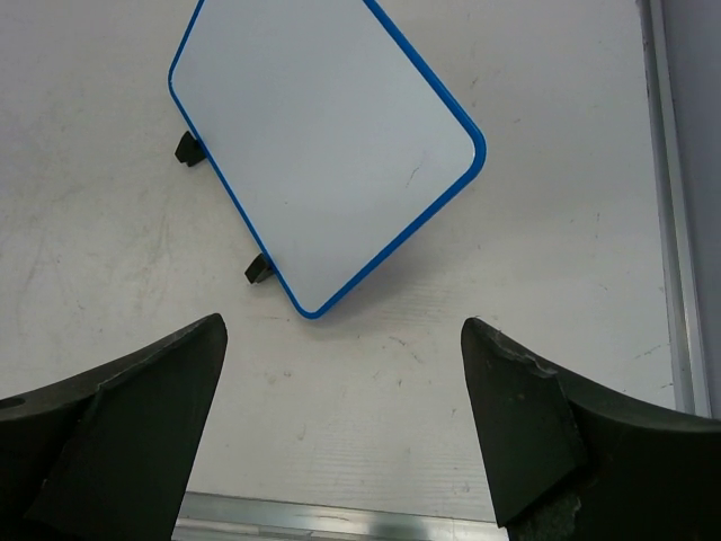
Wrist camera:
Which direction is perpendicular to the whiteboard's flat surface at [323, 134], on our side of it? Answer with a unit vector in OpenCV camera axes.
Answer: [-0.60, 0.15, -0.78]
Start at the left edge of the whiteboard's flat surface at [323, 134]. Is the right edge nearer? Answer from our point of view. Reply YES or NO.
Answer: YES
